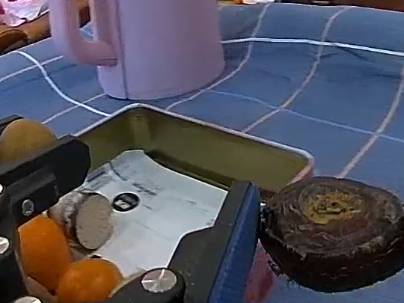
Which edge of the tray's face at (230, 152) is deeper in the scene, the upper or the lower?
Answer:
the lower edge
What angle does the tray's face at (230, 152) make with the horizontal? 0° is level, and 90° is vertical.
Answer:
86°
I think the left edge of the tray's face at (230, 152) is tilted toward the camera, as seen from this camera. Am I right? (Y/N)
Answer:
N
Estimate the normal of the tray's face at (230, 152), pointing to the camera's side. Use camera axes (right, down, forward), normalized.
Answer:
x=-0.66, y=0.52, z=-0.54
